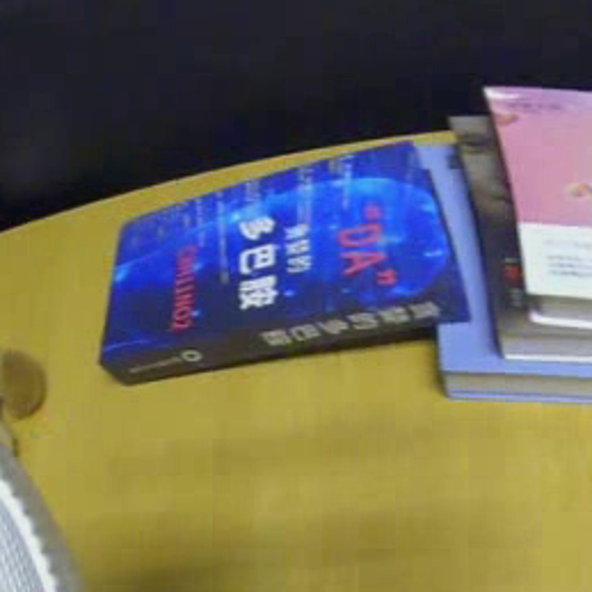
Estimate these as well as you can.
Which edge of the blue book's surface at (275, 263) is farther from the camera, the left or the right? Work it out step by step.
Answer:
Normal (right, down, forward): x=-0.43, y=-0.61, z=-0.67
Result: left
